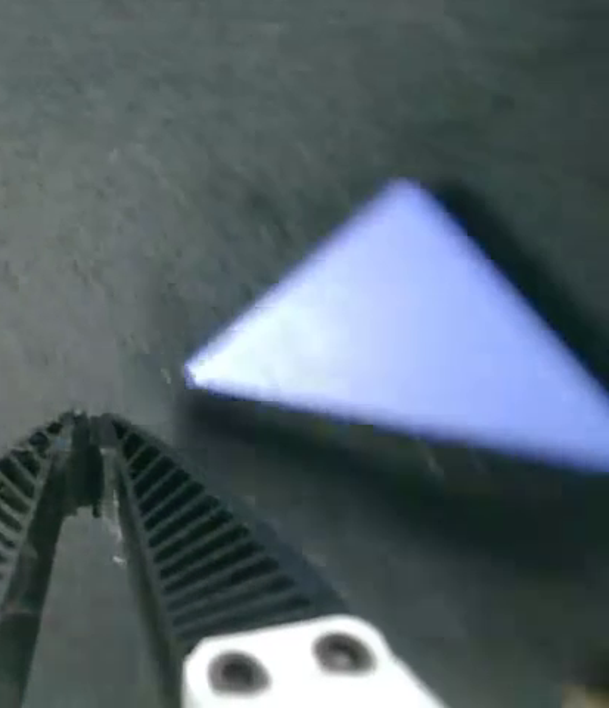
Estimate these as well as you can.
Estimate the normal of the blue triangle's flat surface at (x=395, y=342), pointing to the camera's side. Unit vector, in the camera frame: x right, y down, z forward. (-0.42, 0.17, -0.89)
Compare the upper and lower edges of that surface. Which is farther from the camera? lower
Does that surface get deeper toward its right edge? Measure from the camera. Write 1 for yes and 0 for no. 0
